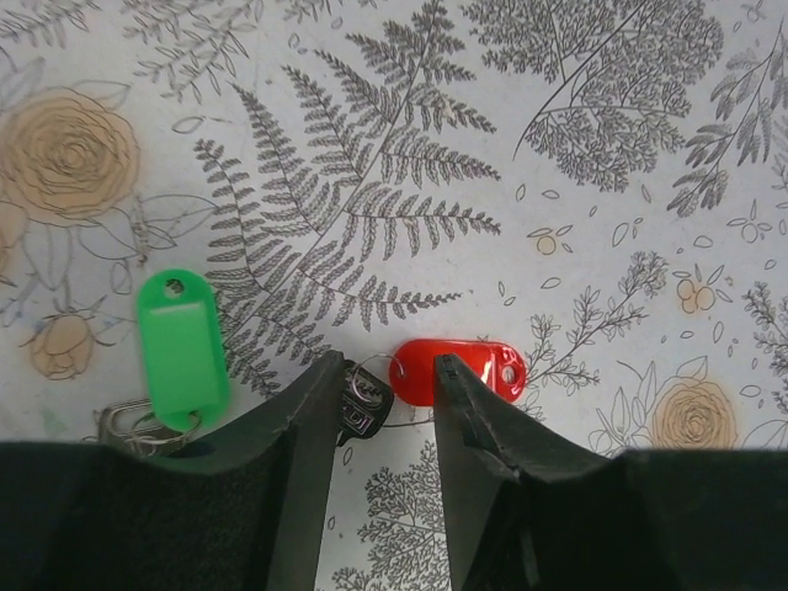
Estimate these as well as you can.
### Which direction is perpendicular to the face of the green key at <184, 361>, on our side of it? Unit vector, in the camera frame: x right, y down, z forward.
[0.21, -0.13, -0.97]

